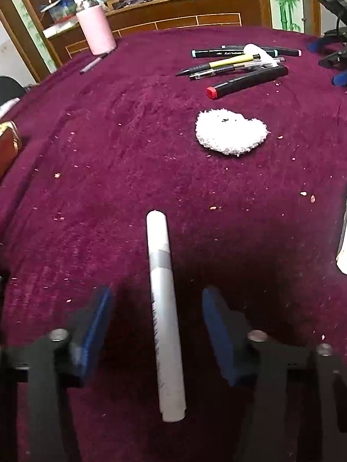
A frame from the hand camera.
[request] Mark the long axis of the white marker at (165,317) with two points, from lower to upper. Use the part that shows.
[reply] (174,422) and (155,210)
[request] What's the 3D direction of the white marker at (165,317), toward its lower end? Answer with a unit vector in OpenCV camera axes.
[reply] [0.11, 0.81, -0.58]
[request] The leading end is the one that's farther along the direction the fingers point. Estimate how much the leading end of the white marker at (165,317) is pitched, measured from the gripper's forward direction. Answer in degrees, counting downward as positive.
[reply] -38
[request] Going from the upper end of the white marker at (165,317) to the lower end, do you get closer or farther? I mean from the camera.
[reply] closer
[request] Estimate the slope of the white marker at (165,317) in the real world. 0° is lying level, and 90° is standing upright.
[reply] 5°
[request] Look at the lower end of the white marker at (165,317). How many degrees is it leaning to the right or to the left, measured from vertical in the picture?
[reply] 5° to the right
